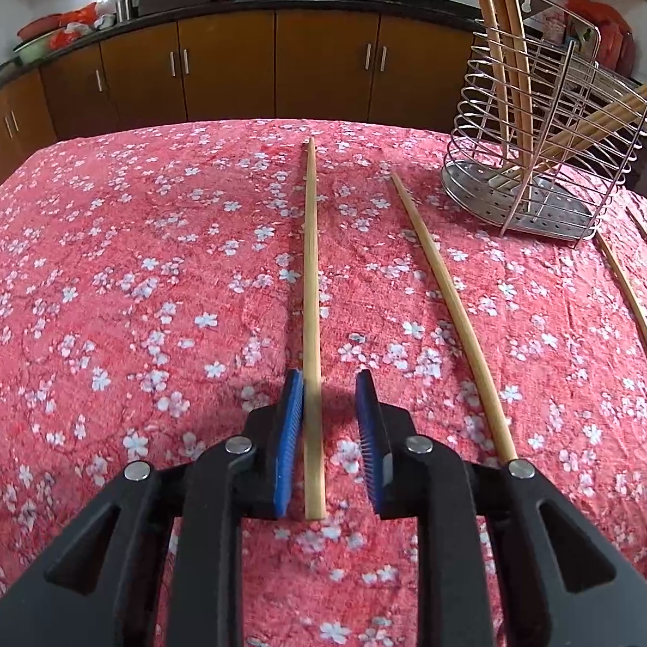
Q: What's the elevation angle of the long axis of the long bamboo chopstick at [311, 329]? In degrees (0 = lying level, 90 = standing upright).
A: 1 deg.
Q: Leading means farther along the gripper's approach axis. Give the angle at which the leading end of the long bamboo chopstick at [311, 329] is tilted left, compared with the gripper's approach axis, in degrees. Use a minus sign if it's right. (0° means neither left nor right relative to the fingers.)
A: 3
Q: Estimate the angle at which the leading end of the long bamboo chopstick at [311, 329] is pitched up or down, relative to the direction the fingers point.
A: 37 deg up.
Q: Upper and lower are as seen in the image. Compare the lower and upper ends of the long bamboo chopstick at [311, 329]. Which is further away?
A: The upper end.
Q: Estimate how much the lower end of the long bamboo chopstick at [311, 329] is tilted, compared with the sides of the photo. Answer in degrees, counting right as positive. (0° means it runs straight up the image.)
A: 1
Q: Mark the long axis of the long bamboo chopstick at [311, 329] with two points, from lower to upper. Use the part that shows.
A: [315, 519] and [311, 137]
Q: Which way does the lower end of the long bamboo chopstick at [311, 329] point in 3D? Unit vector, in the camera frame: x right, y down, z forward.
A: x=0.03, y=0.83, z=-0.55
